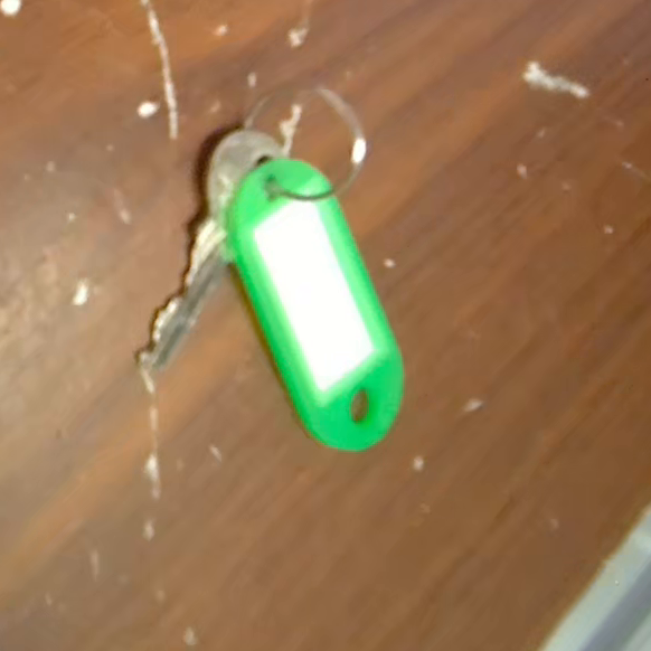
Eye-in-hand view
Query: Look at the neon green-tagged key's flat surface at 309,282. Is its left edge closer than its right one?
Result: yes
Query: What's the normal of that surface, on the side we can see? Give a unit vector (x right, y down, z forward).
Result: x=0.75, y=0.12, z=-0.65
